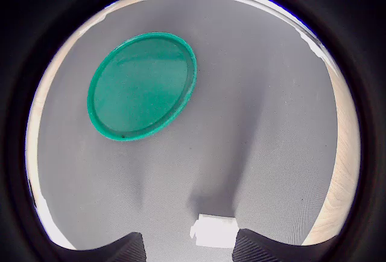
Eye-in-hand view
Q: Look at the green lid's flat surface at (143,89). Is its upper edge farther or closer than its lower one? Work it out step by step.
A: Normal (right, down, forward): x=-0.06, y=-0.09, z=-0.99
Result: Farther
